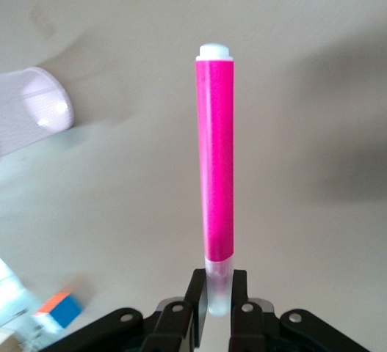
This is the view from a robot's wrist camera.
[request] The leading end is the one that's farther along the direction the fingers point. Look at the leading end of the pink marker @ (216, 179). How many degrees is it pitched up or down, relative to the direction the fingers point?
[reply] 74 deg down
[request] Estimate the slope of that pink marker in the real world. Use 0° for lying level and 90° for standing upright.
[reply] 11 deg
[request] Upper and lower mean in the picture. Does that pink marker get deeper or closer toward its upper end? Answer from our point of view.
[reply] Closer
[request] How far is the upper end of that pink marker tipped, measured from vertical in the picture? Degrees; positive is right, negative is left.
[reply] -1
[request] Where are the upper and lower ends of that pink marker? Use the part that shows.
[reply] (213, 43) and (219, 315)
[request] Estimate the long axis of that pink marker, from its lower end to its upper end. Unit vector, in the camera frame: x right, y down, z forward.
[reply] (-0.05, -0.94, -0.34)
